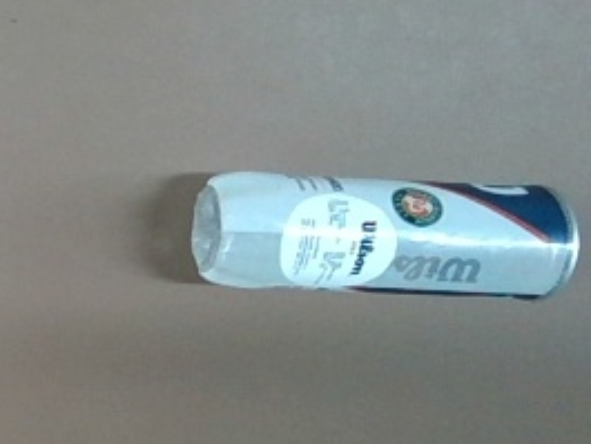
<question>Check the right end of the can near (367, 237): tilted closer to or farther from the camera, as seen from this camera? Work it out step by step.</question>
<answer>Ends: right (578, 247); left (192, 228)
Axis, left to right (right, down, forward): [0.92, 0.06, 0.38]
Result: farther</answer>
